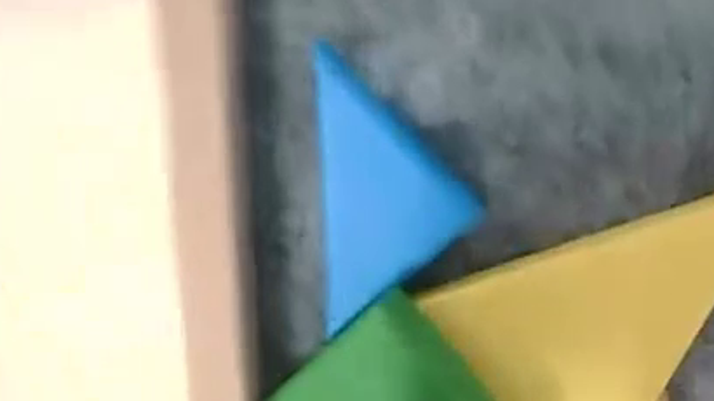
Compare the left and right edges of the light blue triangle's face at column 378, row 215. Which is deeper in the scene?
Left
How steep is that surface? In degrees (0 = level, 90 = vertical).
4°
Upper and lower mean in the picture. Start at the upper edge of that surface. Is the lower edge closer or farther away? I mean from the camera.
Farther away
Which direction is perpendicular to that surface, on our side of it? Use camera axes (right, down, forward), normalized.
(-0.20, 0.25, -0.95)
